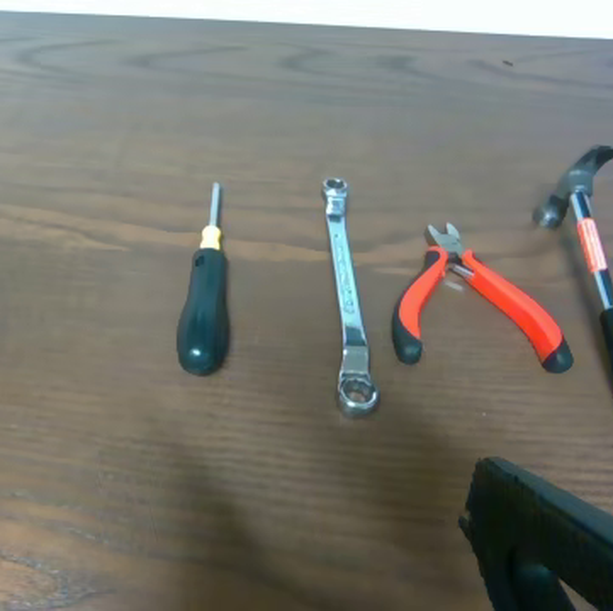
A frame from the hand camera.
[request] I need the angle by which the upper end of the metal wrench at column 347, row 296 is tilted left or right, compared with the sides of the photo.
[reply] 8° left
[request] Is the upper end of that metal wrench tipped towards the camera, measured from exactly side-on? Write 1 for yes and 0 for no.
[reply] 0
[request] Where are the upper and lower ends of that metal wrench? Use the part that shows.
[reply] column 330, row 178 and column 363, row 414
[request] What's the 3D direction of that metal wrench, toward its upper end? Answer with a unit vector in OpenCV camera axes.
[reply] x=-0.05, y=-0.73, z=0.69
